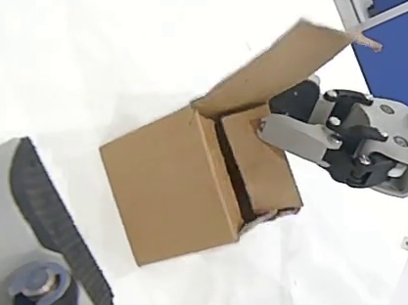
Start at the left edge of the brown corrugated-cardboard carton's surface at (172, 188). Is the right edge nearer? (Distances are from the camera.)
Yes.

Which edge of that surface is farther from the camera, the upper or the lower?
Lower.

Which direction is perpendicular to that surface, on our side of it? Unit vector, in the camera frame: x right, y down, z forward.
[-0.49, 0.12, -0.86]

